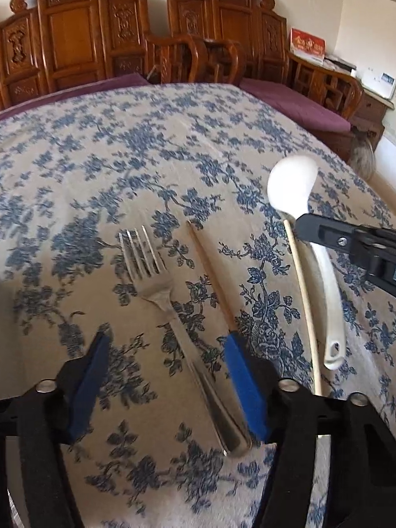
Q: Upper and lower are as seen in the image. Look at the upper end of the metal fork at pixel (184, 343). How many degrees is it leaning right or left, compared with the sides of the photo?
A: 27° left
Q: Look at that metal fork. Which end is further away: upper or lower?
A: the upper end
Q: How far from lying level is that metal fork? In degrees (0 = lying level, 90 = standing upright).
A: 0°
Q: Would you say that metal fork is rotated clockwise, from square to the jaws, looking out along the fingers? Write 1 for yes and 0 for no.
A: 0
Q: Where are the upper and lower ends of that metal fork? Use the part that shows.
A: (128, 228) and (242, 455)
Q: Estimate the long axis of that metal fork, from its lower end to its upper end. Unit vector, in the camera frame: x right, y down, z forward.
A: (-0.47, -0.76, 0.46)
